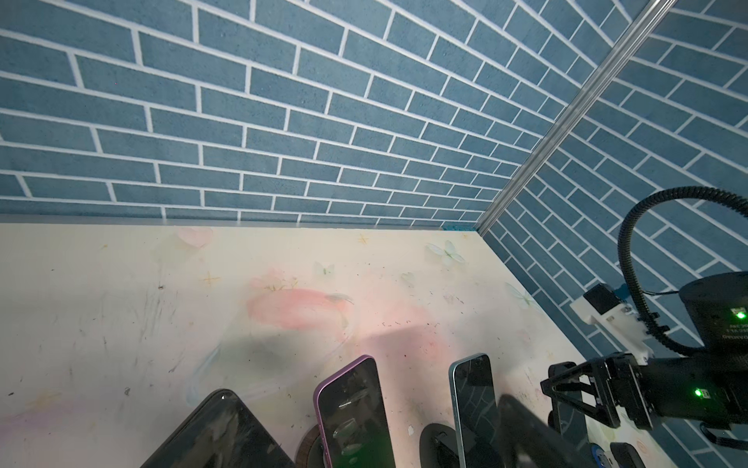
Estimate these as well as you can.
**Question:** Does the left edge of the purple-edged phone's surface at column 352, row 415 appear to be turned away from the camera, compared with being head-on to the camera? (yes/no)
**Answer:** no

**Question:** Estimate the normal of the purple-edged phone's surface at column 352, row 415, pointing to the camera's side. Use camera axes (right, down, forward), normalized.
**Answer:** x=0.65, y=-0.06, z=-0.76

